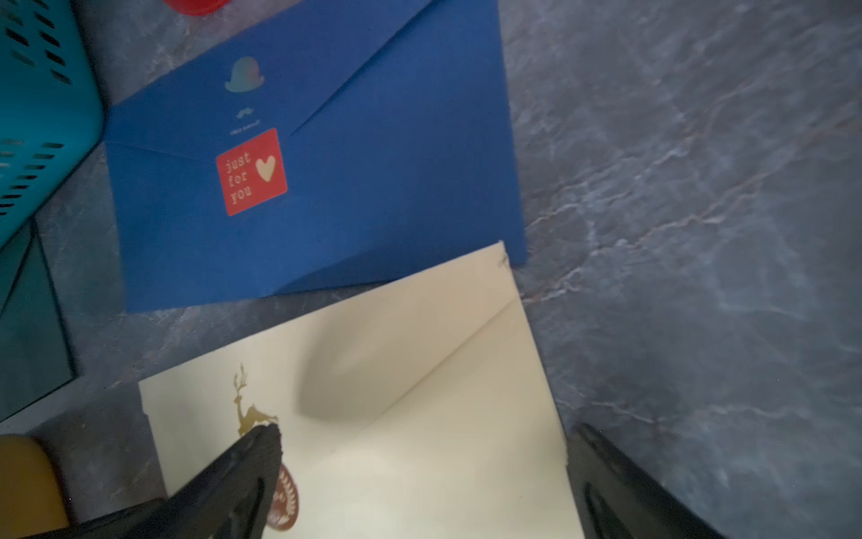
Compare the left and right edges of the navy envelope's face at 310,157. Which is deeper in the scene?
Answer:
left
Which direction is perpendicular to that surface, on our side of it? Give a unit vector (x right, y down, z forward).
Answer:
(-0.31, 0.06, -0.95)
